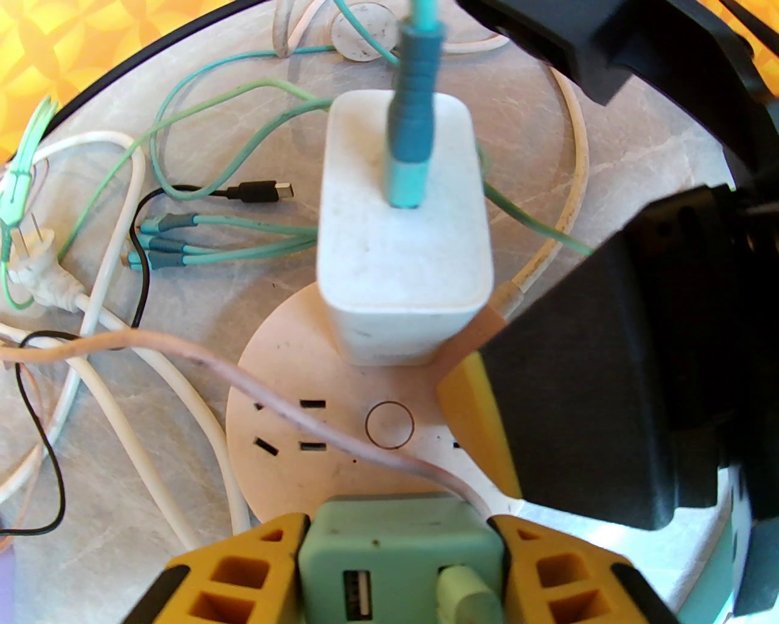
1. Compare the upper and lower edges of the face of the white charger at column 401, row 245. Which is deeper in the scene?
Upper.
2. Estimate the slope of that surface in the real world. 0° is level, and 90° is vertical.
4°.
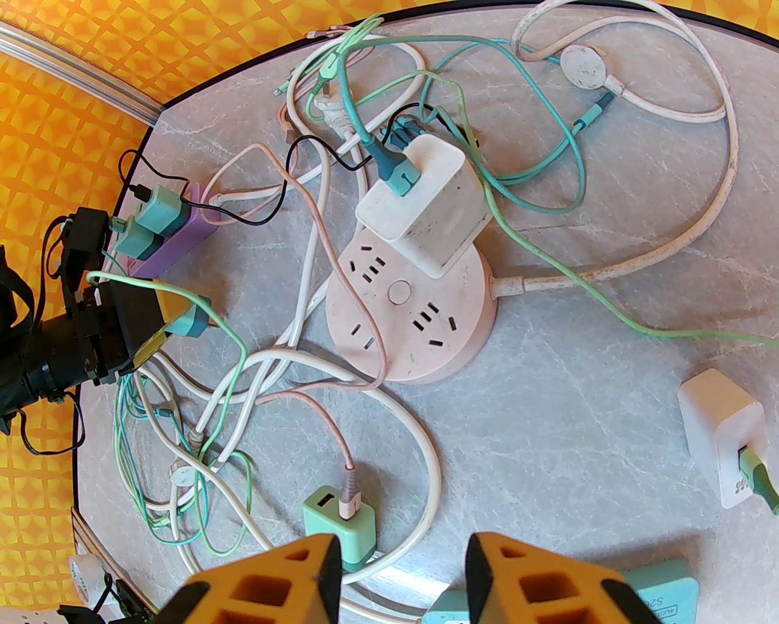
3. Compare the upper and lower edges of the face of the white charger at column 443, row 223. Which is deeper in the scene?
Lower.
